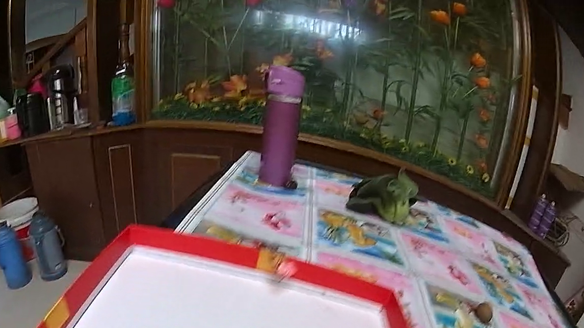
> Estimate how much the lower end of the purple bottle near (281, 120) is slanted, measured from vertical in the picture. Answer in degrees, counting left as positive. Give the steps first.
Ends: lower (274, 186); upper (286, 56)
Result: 5
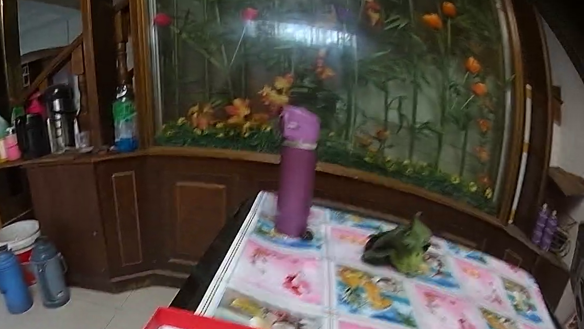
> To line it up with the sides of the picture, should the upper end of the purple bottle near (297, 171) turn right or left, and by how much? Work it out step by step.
Ends: upper (300, 107); lower (290, 236)
Result: turn it 5° left
